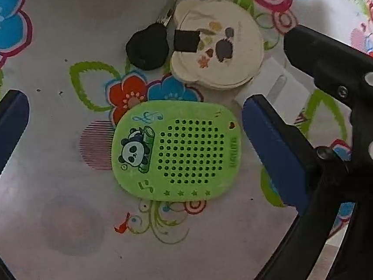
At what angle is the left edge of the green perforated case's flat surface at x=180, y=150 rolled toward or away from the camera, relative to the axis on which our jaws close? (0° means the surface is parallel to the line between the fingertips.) 1 degree toward the camera
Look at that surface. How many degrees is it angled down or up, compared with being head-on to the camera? 2 degrees down
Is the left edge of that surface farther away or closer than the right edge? closer
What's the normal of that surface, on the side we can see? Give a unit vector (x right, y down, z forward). x=0.21, y=0.00, z=-0.98
